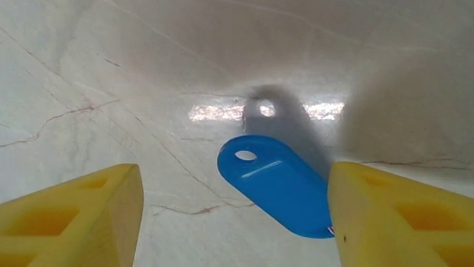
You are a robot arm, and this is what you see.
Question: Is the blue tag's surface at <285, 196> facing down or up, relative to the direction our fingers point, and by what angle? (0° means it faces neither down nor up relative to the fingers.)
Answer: 6 degrees down

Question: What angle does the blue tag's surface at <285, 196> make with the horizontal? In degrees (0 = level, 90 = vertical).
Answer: 16 degrees

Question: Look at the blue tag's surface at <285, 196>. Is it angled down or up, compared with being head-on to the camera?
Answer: Down

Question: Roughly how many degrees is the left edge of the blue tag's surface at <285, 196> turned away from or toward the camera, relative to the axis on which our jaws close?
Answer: 5 degrees away

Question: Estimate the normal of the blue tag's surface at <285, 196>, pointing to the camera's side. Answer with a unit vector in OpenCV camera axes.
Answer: (-0.08, 0.72, -0.69)

